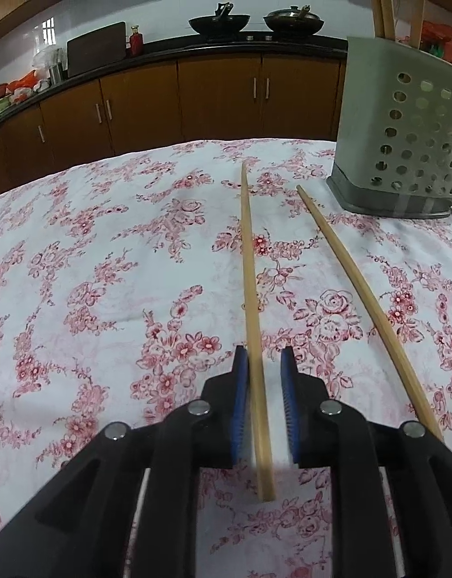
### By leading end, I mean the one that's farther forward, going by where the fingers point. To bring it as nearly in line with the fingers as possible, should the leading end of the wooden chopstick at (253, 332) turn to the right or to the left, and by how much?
turn it right by 6 degrees

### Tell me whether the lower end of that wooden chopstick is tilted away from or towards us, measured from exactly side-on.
towards

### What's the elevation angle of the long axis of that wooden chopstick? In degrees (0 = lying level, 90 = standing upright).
1 degree

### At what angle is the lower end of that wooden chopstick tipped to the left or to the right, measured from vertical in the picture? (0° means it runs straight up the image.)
right by 4 degrees

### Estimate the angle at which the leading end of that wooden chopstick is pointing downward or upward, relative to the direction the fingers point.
up by 36 degrees

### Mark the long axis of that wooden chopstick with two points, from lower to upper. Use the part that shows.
(267, 501) and (243, 162)

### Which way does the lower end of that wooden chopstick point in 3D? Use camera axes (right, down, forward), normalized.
x=-0.01, y=0.77, z=-0.64

